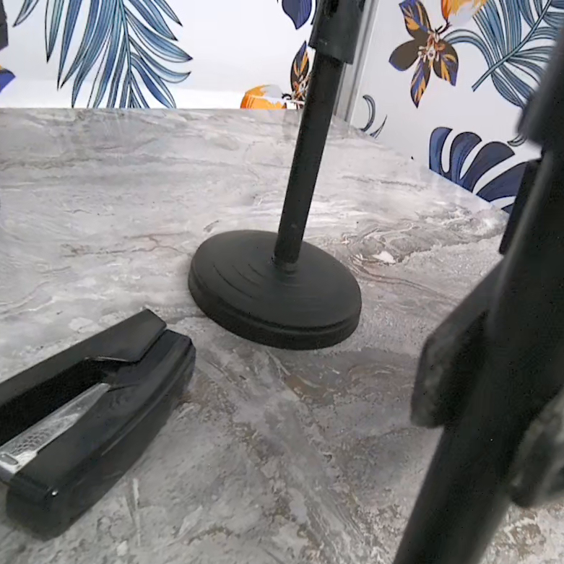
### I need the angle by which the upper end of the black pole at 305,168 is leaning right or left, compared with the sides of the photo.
right by 13°

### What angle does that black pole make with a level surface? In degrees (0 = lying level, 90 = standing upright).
86°

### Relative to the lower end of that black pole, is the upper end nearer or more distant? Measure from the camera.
nearer

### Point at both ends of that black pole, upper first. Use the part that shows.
330,56 and 283,266

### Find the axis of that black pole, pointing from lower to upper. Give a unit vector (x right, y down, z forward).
x=0.24, y=-0.88, z=-0.42

